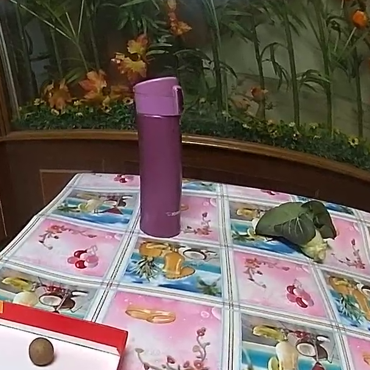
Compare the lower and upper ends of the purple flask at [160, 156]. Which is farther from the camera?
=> lower
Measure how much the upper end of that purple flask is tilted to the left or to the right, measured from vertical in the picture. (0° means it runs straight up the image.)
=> 1 degree left
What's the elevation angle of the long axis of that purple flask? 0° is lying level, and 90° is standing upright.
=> 88 degrees
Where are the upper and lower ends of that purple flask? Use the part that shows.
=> [155, 75] and [158, 237]
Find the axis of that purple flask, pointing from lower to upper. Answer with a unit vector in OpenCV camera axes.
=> [0.08, -0.95, -0.30]
